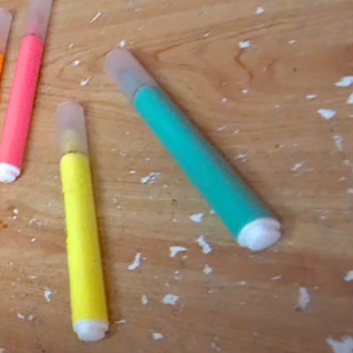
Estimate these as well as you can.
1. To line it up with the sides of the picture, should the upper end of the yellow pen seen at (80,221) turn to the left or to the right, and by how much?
turn it 6 degrees right
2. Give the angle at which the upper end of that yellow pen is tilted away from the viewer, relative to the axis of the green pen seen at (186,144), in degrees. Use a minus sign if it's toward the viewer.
-5
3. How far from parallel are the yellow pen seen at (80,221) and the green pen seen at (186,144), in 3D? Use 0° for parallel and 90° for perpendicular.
19 degrees
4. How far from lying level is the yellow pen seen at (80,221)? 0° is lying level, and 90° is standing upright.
0 degrees
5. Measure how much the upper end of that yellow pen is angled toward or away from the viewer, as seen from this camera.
32 degrees away
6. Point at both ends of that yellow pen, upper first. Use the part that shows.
(68,102) and (93,341)
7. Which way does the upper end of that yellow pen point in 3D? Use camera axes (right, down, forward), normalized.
x=-0.17, y=-0.82, z=0.55
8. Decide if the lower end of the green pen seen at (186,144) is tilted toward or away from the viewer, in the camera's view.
toward
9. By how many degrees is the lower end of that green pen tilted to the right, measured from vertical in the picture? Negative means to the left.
40
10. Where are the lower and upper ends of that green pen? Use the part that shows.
(269,245) and (110,52)
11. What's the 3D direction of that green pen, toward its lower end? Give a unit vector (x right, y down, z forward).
x=0.46, y=0.67, z=-0.58
